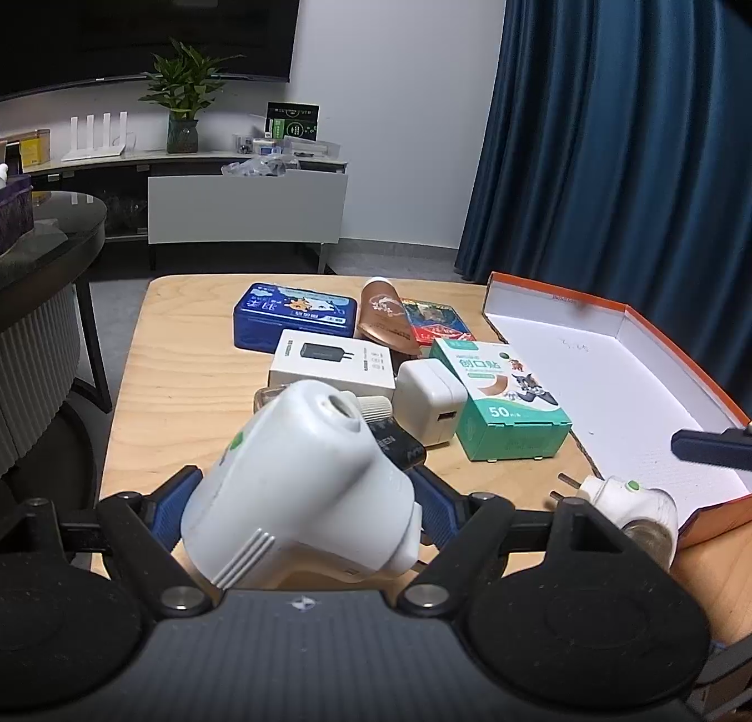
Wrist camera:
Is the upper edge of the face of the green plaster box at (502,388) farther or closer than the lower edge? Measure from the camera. Farther.
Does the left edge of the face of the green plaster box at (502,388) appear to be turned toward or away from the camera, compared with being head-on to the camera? Toward the camera.
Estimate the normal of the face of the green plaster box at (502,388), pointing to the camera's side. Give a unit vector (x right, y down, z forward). x=0.19, y=-0.84, z=-0.51
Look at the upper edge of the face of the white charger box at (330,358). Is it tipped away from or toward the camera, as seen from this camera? Away from the camera.
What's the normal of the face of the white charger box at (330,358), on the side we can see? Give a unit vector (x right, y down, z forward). x=0.18, y=-0.86, z=-0.48
